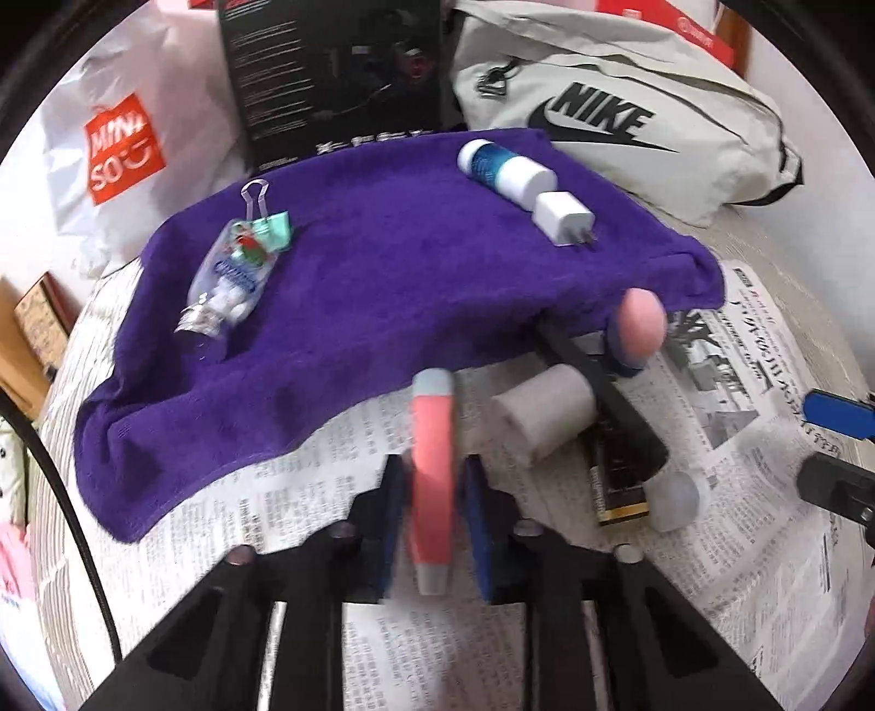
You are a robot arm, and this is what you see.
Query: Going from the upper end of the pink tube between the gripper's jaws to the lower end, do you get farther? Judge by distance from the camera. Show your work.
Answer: Ends: lower 434,595; upper 433,368
Axis, upper to lower (right, down, forward): [0.01, 0.84, -0.55]
Result: no
